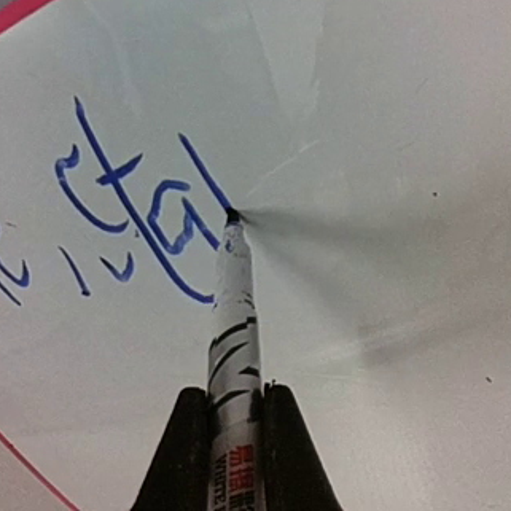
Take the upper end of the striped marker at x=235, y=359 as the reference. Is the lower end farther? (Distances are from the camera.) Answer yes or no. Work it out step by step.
Ends: lower x=234, y=510; upper x=235, y=209
Axis, upper to lower (right, down, forward): (0.03, 0.56, -0.83)
Result: No
